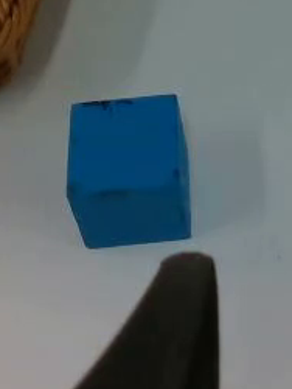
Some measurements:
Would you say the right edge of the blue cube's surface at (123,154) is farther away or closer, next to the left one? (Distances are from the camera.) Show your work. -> Normal (right, down, forward): [-0.16, -0.57, -0.81]
Result: Closer
